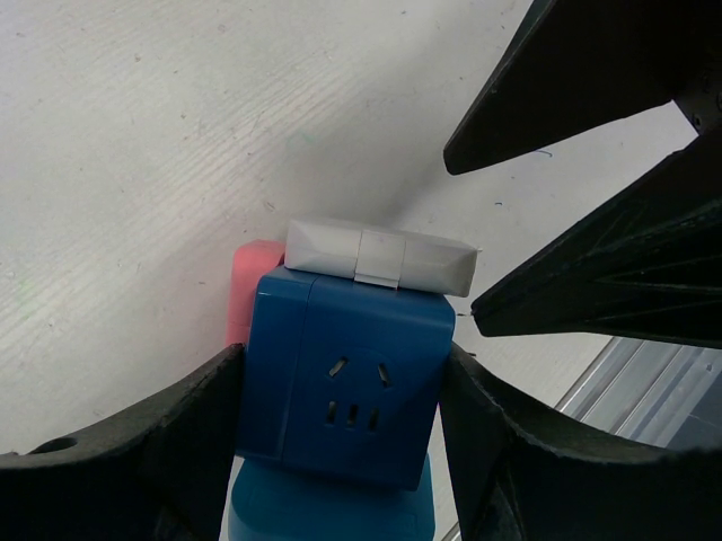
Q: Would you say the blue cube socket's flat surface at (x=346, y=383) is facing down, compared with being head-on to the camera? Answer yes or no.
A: yes
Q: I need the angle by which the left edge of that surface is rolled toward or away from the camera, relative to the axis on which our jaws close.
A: away by 2°
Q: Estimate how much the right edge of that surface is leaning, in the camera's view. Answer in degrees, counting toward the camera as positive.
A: 4
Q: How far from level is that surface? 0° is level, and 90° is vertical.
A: 22°
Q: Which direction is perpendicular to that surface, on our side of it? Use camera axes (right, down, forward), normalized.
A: (-0.04, 0.12, -0.99)
